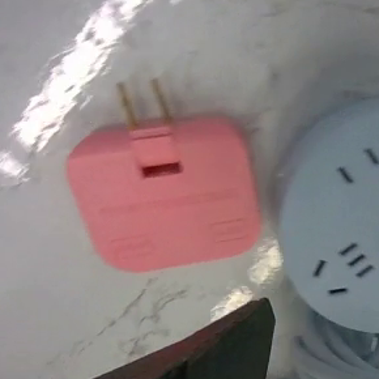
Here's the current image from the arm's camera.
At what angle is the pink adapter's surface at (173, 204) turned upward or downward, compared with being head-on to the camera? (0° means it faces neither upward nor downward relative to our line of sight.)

22 degrees down

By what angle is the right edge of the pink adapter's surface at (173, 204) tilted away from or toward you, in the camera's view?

7 degrees toward

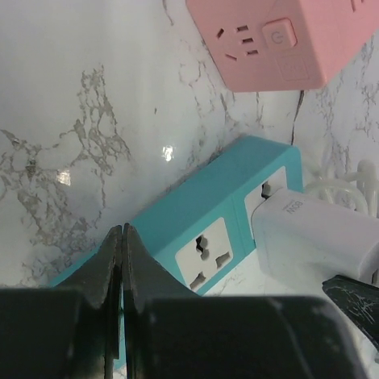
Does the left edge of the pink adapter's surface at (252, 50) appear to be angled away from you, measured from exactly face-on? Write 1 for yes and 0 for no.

1

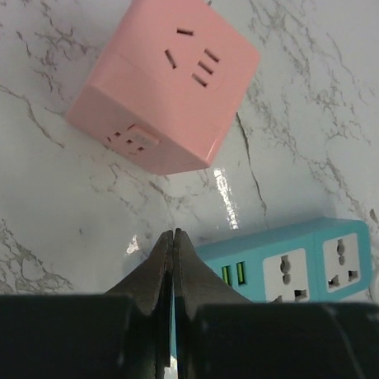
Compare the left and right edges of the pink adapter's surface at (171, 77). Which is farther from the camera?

Right

